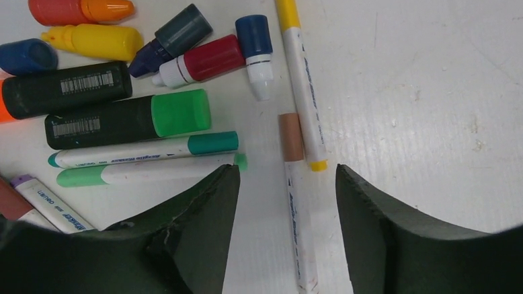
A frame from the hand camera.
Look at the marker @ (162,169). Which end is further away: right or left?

left

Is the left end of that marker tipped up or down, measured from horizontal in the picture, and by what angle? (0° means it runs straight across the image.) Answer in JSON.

{"direction": "down", "degrees": 7}

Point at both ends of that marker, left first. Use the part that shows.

(56,182) and (246,159)

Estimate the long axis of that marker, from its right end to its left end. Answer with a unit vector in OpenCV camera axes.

x=-0.99, y=0.12, z=0.09

